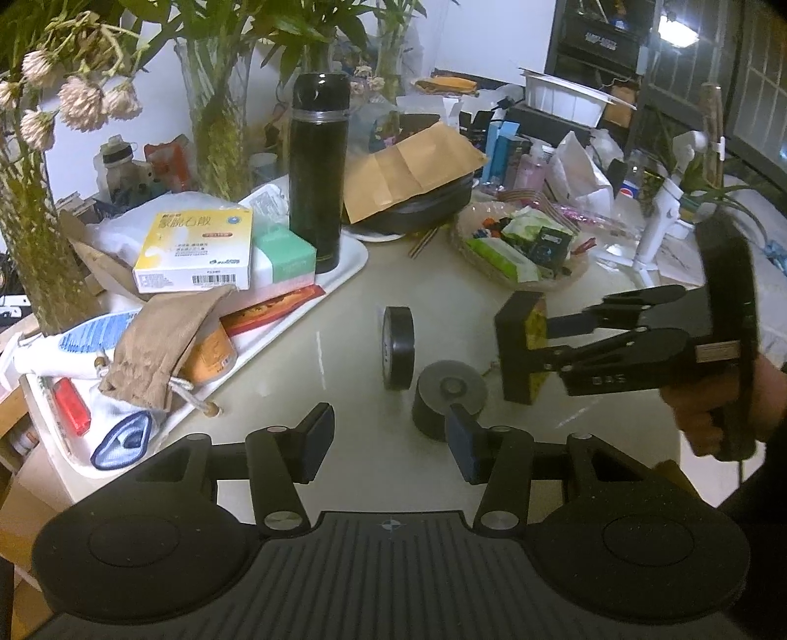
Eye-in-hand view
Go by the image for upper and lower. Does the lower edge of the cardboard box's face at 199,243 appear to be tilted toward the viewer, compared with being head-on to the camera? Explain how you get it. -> Normal (right, down, forward): [0.25, -0.67, -0.70]
Result: Yes
